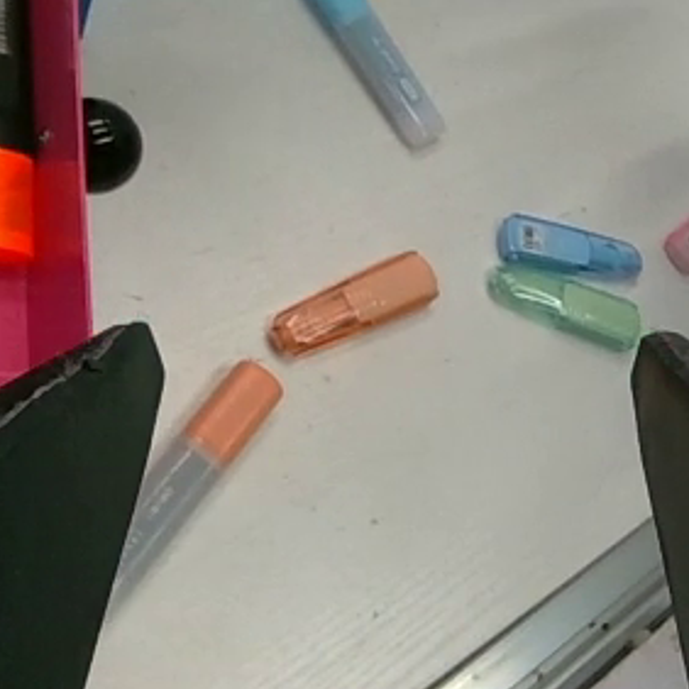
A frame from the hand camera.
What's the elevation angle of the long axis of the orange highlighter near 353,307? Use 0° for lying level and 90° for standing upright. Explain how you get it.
Ends: right 432,270; left 272,345
Axis, left to right (right, down, forward): [0.83, -0.40, 0.40]
Up: [0.36, -0.27, -0.89]
Result: 3°

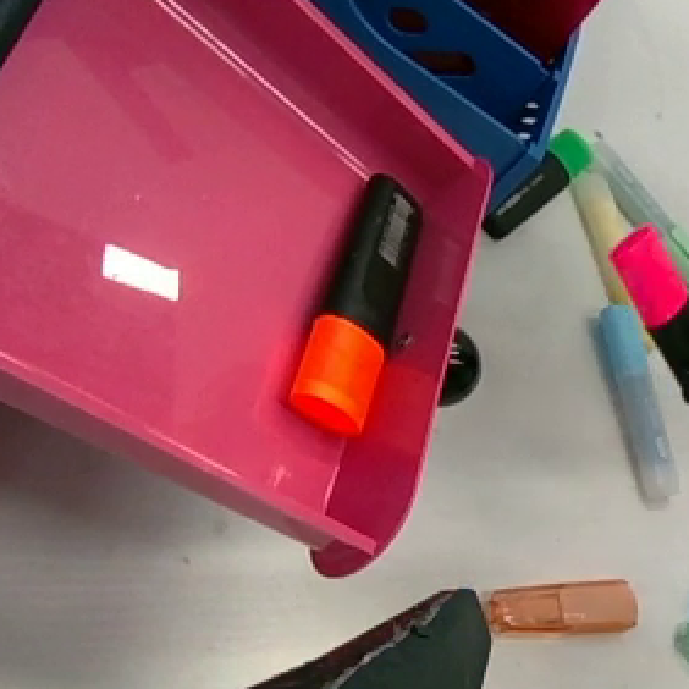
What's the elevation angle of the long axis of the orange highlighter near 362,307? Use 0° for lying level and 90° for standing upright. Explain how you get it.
Ends: upper 403,182; lower 322,430
Axis, lower to upper (right, down, forward): [0.26, -0.76, 0.59]
Up: [0.39, -0.45, -0.80]
Result: 2°

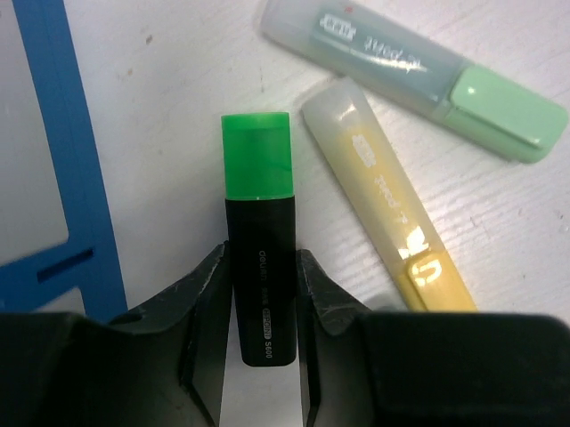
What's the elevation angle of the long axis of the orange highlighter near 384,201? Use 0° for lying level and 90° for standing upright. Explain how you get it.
Ends: upper 325,88; lower 446,322
Axis, lower to upper (right, down, forward): [-0.46, -0.89, 0.01]
Up: [-0.04, 0.16, -0.99]
Result: 8°

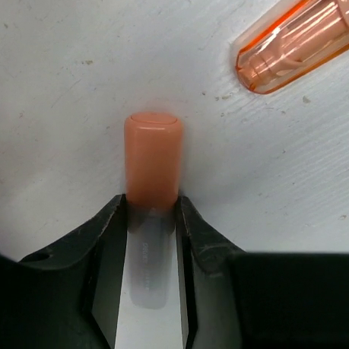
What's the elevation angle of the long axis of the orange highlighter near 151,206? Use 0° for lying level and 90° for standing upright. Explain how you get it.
Ends: lower 145,308; upper 158,112
Axis, upper to lower (right, down, forward): [-0.09, 0.83, 0.56]
Up: [-0.05, 0.50, -0.87]
Result: 4°

